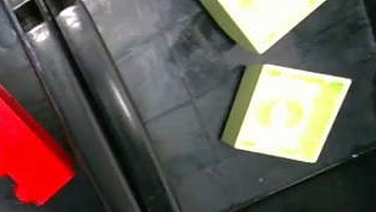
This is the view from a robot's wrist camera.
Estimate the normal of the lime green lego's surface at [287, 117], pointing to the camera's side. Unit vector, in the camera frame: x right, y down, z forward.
x=0.16, y=0.08, z=-0.98
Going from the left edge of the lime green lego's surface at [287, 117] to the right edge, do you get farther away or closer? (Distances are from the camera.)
farther away
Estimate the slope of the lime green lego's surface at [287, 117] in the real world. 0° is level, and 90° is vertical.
5°
